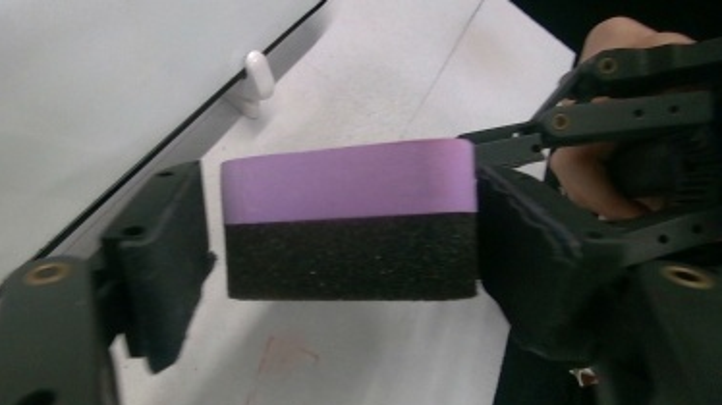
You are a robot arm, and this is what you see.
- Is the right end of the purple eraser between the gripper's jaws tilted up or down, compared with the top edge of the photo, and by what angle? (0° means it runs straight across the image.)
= 4° up.
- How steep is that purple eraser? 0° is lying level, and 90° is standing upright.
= 32°.
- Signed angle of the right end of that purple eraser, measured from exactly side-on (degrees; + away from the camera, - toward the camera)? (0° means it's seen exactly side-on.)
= -5
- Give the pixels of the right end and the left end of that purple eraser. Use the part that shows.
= (474, 175) and (222, 193)
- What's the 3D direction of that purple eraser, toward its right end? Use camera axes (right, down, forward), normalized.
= x=1.00, y=-0.06, z=-0.04
